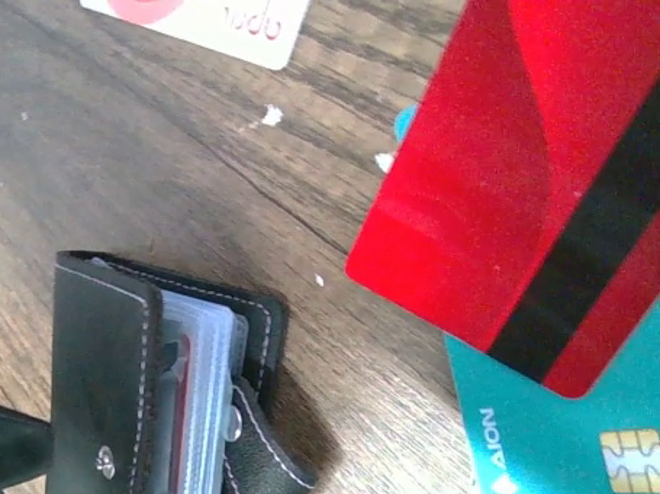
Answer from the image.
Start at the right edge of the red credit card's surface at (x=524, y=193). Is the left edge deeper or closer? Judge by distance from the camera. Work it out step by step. Normal (right, down, forward): (-0.49, -0.05, -0.87)
Result: deeper
